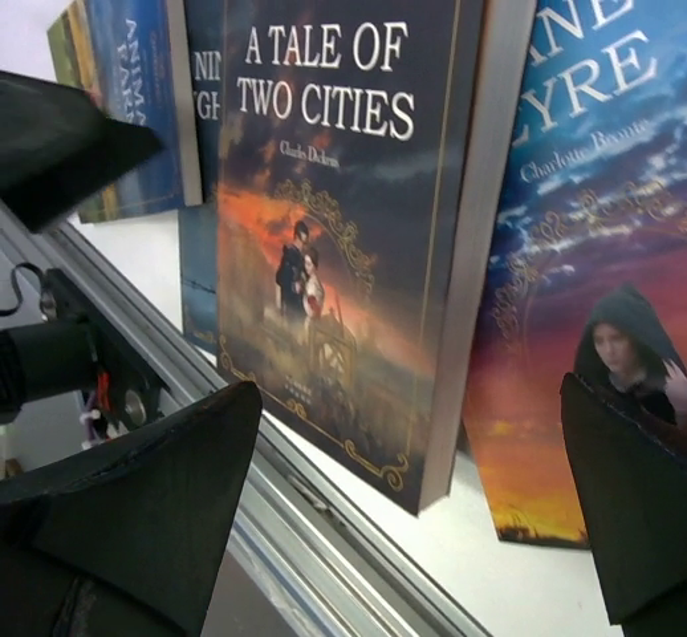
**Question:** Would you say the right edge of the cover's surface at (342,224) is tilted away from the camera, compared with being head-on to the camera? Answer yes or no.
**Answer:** no

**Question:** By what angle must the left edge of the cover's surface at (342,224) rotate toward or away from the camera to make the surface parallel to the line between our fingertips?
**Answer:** turn it toward the camera by 43 degrees

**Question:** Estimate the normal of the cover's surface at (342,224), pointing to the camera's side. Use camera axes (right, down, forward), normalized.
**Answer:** (-0.79, 0.19, -0.58)

